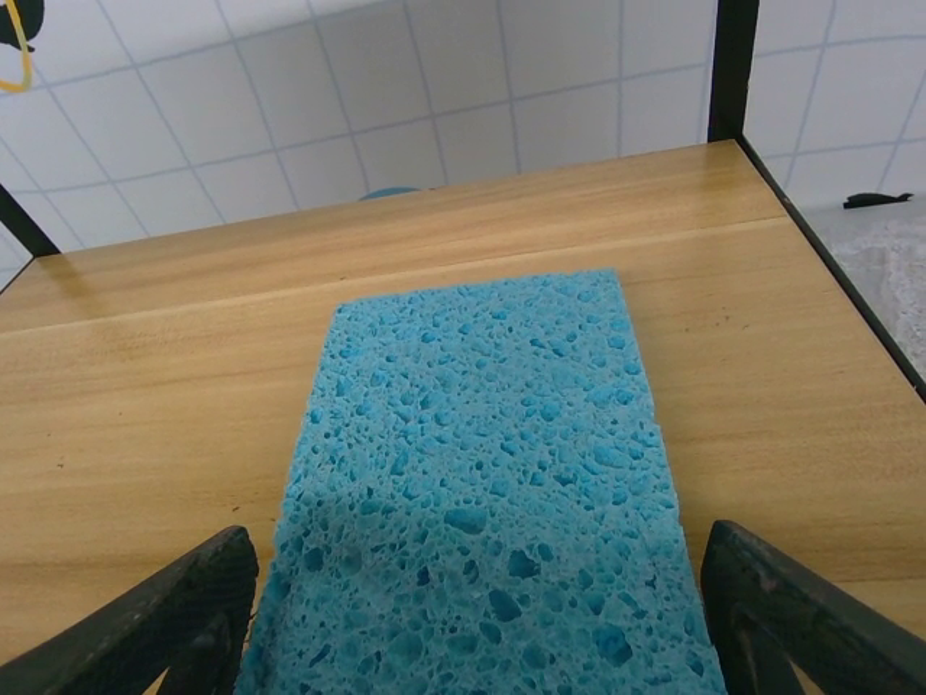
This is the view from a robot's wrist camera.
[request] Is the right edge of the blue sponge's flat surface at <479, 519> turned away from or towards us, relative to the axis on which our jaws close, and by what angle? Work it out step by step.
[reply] Normal (right, down, forward): [-0.14, -0.73, -0.67]
Line between the fingertips: [1.00, -0.01, -0.03]
Result: towards by 6 deg
